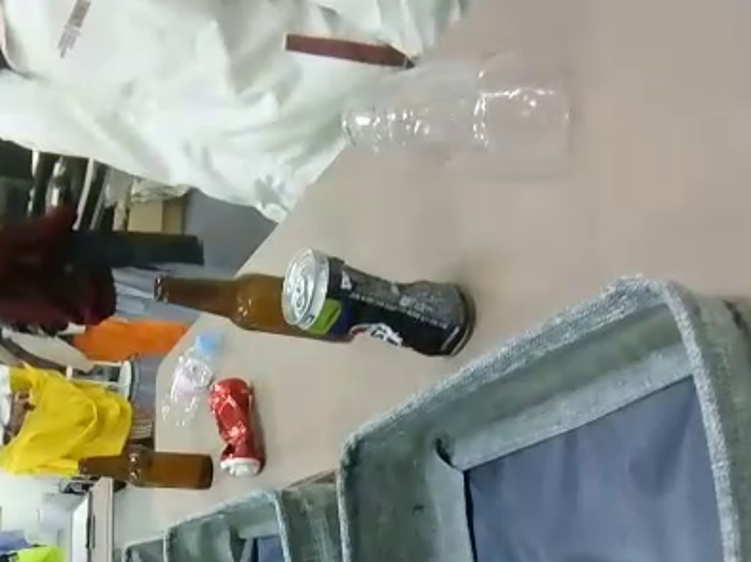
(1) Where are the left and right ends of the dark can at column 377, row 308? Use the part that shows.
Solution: column 283, row 287 and column 472, row 331
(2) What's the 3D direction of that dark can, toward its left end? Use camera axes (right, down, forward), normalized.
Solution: (-0.87, -0.21, -0.44)
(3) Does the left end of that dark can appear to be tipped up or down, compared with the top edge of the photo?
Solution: up
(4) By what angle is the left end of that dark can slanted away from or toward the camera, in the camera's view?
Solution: 27° toward
